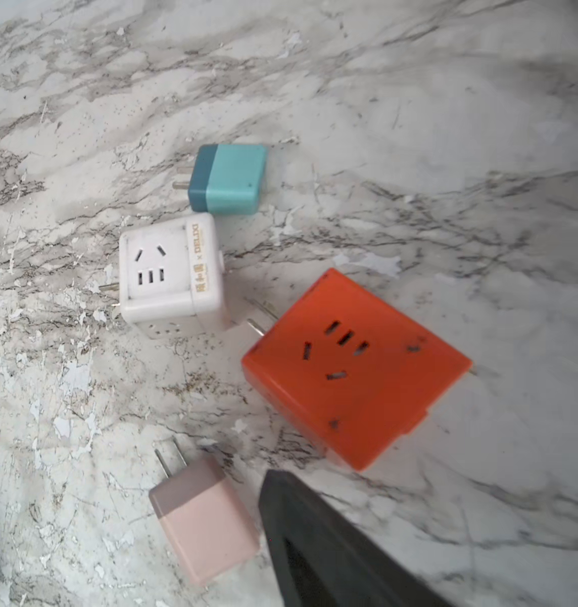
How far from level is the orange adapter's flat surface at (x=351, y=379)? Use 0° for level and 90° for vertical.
2°.
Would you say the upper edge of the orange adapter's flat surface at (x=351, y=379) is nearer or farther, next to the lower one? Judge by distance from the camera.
Farther.
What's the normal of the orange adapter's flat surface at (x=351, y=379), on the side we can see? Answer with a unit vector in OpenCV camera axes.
(0.04, -0.35, -0.94)
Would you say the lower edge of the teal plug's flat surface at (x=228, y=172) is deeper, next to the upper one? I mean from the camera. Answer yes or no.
No.
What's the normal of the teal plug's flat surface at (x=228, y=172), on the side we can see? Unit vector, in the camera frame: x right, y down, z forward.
(0.06, -0.31, -0.95)
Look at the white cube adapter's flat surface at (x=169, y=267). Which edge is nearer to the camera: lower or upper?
Lower.
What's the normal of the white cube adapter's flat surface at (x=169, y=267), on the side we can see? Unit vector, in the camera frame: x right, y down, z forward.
(0.05, -0.33, -0.94)
